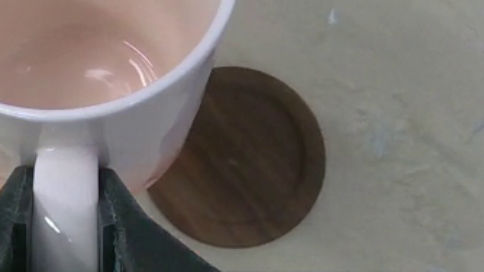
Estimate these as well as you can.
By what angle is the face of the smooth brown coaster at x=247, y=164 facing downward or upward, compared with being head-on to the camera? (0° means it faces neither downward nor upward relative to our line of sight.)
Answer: upward by 4°
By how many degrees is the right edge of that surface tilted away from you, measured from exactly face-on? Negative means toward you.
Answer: 12
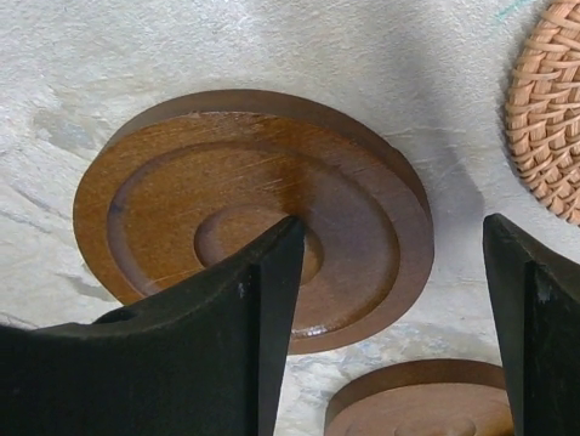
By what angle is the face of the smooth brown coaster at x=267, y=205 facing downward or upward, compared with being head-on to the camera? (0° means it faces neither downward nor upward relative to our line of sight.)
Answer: downward by 42°
